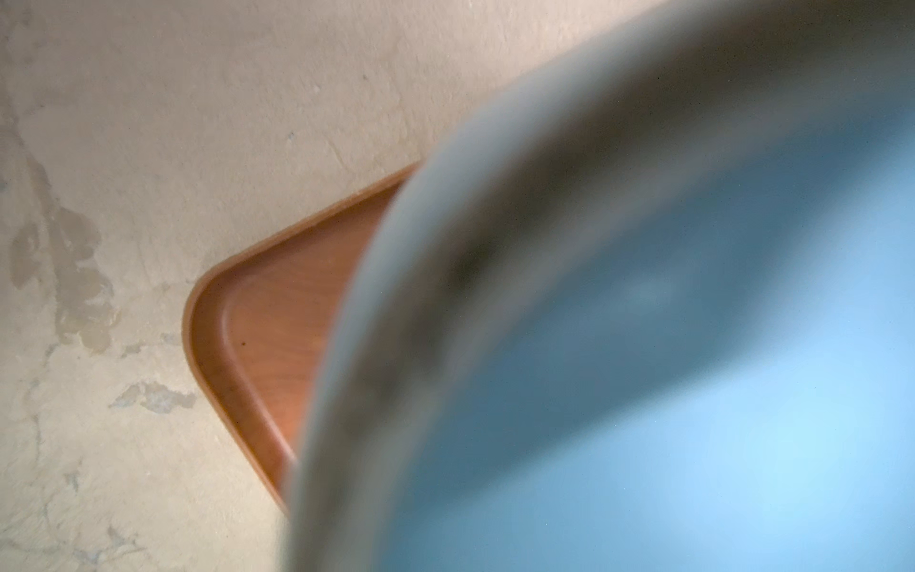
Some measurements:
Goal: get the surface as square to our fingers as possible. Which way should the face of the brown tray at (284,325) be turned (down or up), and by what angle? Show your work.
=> Normal (right, down, forward): x=0.01, y=0.31, z=-0.95
Fingers: x=-0.06, y=-0.47, z=0.88
Result: turn it down by 10 degrees
